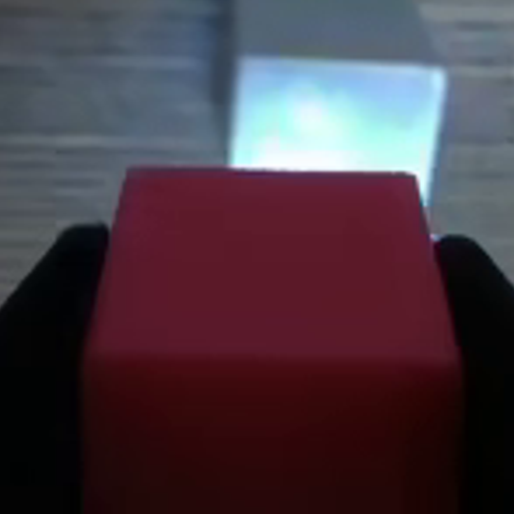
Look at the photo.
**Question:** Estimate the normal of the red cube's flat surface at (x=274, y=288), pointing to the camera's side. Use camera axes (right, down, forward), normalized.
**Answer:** (0.04, -0.79, -0.61)

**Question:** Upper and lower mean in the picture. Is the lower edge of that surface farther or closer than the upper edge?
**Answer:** closer

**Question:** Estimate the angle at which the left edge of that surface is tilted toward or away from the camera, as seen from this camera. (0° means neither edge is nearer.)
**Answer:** toward by 5 degrees

